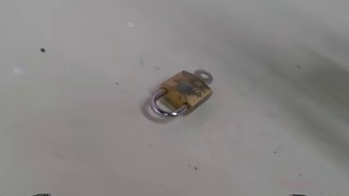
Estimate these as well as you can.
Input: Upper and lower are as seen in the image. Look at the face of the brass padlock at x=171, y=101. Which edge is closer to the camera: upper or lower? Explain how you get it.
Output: Normal (right, down, forward): [0.20, -0.69, -0.70]
Result: lower
